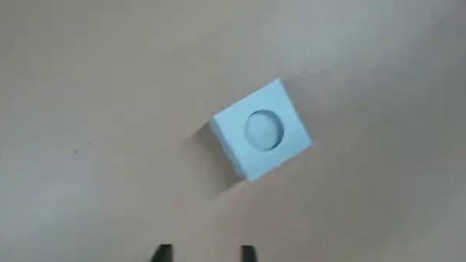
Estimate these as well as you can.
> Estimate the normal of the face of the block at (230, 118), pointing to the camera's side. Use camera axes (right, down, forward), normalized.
(0.13, -0.04, -0.99)
